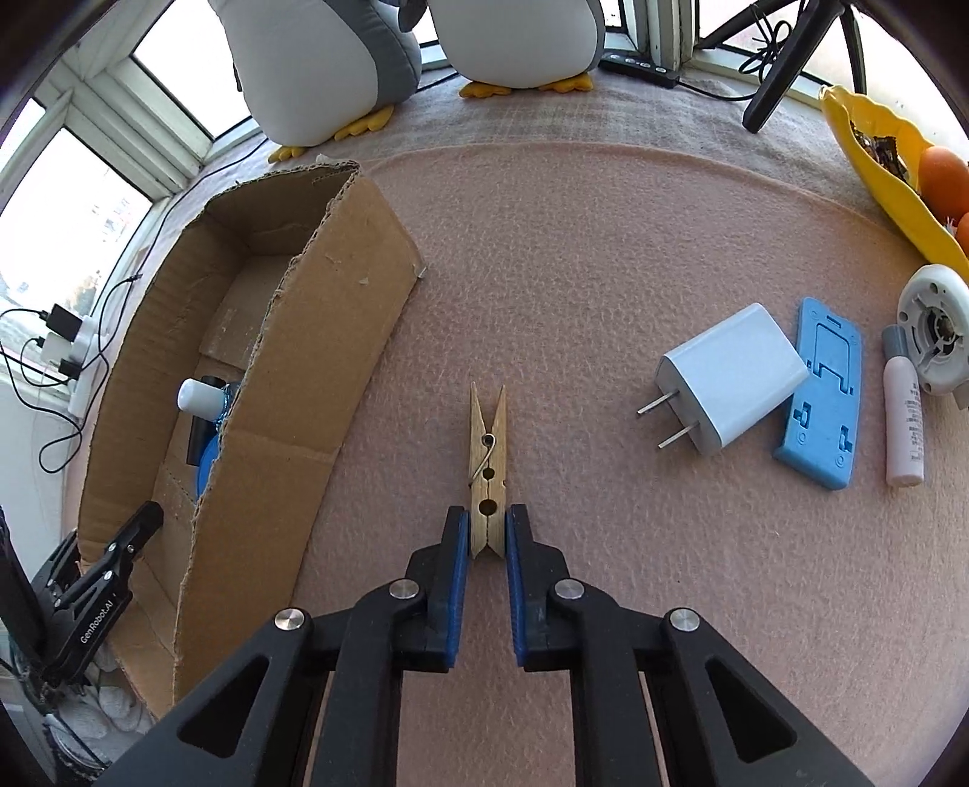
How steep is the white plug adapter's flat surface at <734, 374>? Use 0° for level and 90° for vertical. 1 degree.
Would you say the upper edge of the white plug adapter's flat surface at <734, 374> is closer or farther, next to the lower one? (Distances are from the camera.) Farther.
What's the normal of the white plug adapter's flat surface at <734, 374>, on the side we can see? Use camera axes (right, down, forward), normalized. [-0.23, -0.33, -0.91]
